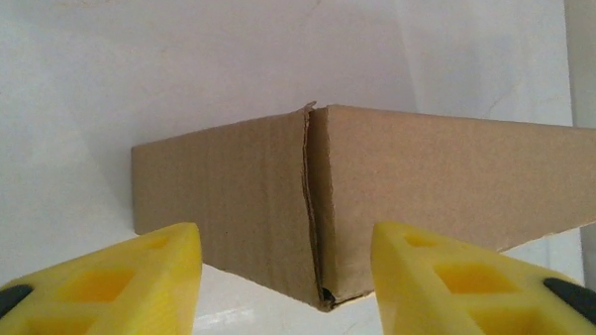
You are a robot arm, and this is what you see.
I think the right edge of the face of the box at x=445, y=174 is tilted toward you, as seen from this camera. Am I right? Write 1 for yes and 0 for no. 0
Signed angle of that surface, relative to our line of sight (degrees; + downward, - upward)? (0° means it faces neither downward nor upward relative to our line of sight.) -5
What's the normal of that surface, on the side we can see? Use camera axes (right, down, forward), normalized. (0.64, -0.02, -0.76)
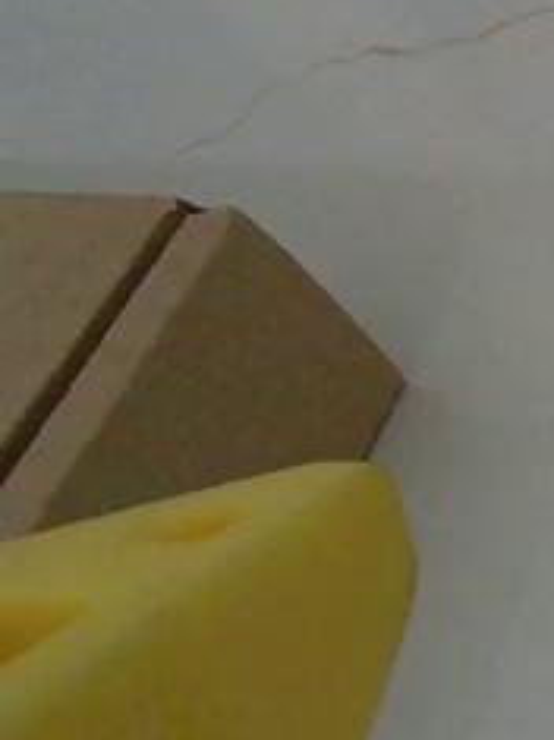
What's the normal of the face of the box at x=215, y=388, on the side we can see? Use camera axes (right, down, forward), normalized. (0.72, 0.11, -0.68)
